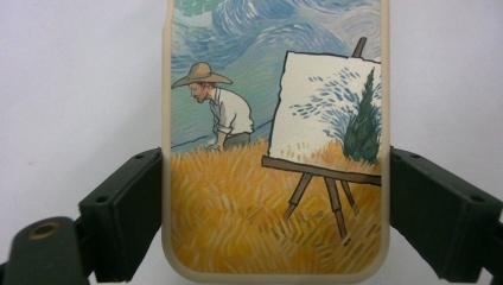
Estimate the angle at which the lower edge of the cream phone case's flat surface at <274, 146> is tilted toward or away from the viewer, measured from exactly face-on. 0 deg.
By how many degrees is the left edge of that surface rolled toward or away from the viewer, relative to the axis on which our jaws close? 0 deg.
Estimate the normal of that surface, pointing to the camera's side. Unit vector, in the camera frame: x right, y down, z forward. x=0.01, y=-0.01, z=-1.00
